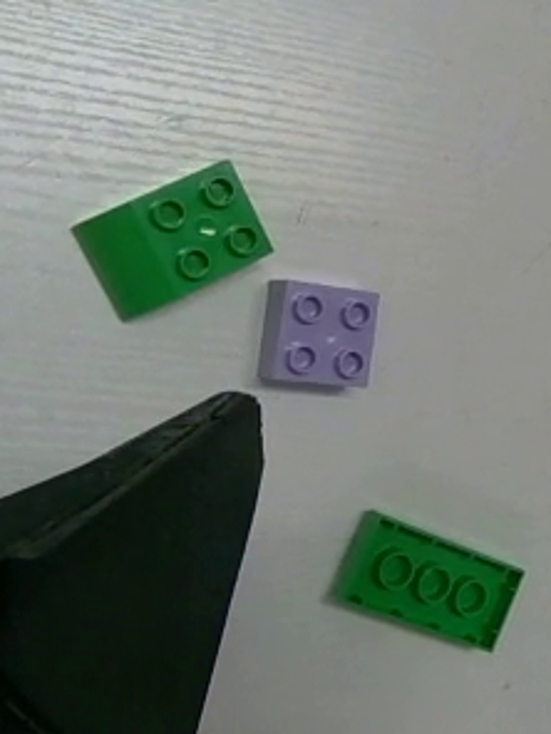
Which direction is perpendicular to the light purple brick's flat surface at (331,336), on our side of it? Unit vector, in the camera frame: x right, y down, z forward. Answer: (0.27, 0.03, -0.96)
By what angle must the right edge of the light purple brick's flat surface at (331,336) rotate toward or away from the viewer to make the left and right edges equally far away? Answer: Turn it toward the viewer by 19°.
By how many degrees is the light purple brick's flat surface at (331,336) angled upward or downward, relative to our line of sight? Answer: 0°.
